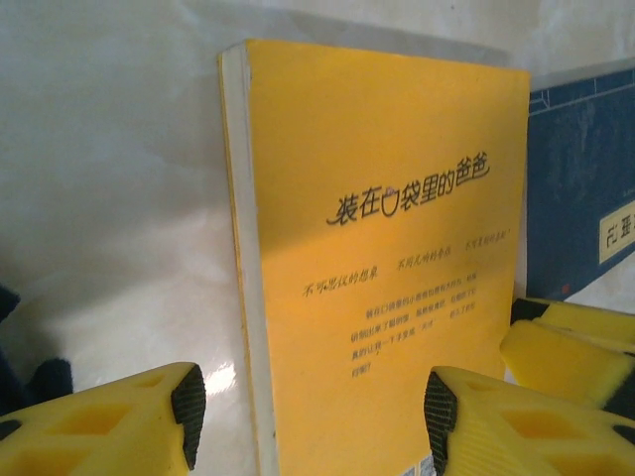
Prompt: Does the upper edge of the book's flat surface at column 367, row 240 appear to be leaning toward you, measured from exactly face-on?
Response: Yep

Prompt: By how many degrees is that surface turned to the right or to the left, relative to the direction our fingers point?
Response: 34 deg right

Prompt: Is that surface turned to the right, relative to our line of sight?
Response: Yep

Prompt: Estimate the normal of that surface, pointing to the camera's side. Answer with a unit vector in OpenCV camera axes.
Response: [0.55, 0.18, -0.81]

